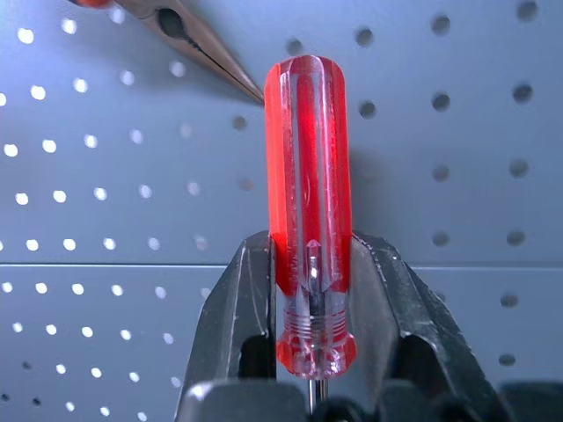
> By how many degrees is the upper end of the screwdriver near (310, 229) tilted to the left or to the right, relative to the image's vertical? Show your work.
Ends: upper (302, 56); lower (318, 410)
Result: Left by 3°.
